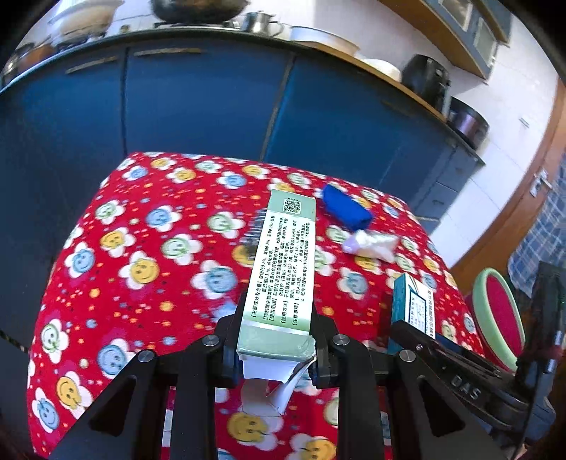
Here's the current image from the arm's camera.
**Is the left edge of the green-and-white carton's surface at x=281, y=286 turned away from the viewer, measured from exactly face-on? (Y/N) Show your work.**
Normal (right, down, forward): [0.17, -0.62, -0.77]
Result: N

